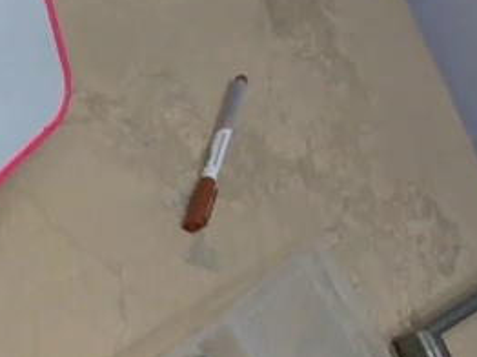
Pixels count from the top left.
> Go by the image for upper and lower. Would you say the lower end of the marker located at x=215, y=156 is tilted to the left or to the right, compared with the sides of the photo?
Left.
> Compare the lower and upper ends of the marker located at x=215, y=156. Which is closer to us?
Lower.
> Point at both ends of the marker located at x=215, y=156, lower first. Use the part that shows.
x=193, y=232 and x=240, y=74
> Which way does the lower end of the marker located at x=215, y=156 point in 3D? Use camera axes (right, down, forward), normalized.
[-0.15, 0.67, -0.73]
